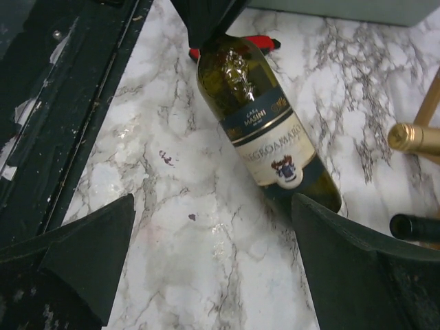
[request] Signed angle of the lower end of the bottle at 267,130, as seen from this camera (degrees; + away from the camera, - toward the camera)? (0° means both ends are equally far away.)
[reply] 9
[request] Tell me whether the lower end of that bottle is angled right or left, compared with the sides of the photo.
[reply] Right
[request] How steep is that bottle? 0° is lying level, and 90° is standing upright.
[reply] 19 degrees
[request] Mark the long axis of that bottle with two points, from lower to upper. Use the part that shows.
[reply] 322,220 and 210,38
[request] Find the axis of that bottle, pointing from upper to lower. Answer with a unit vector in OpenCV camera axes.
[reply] [0.55, 0.82, 0.15]
